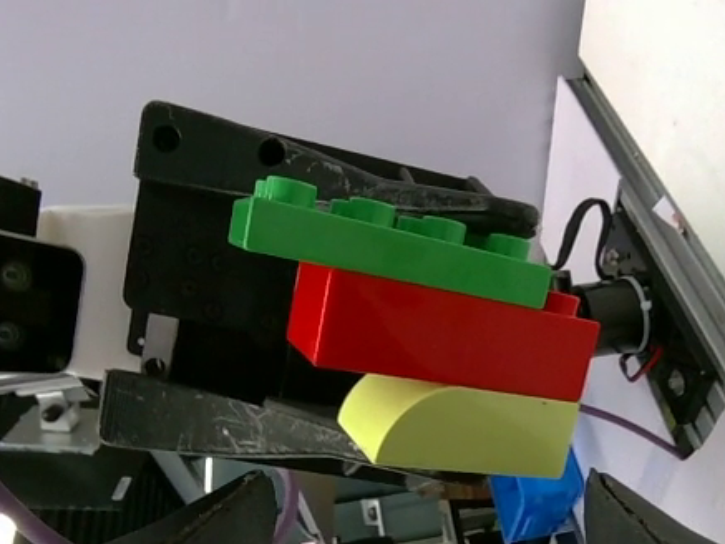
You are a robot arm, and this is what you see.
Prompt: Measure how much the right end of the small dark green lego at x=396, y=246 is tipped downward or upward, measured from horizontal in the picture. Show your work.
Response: Ends: right x=550, y=283; left x=233, y=208
Result: 13° down.

